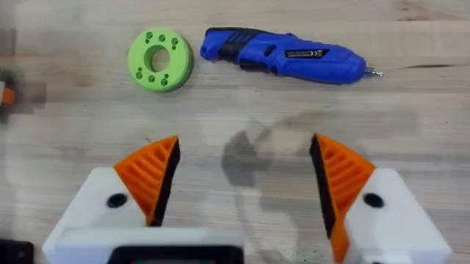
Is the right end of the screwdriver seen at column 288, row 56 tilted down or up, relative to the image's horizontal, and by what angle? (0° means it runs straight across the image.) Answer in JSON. {"direction": "down", "degrees": 11}
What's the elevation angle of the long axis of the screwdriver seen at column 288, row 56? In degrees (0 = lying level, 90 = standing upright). 2°.
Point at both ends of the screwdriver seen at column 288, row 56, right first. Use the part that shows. column 382, row 75 and column 202, row 39
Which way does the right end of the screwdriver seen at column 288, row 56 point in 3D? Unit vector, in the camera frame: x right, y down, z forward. [0.95, 0.25, -0.18]
